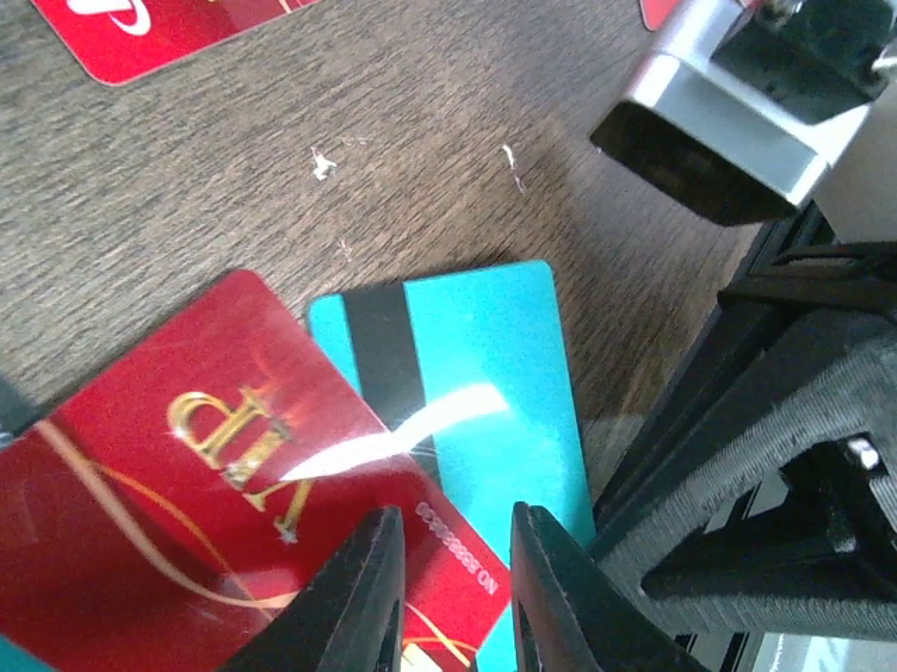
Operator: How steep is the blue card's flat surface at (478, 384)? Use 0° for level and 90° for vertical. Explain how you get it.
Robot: Normal (right, down, forward): [0.51, -0.02, -0.86]
Up: [0.62, -0.08, -0.78]
Result: 8°
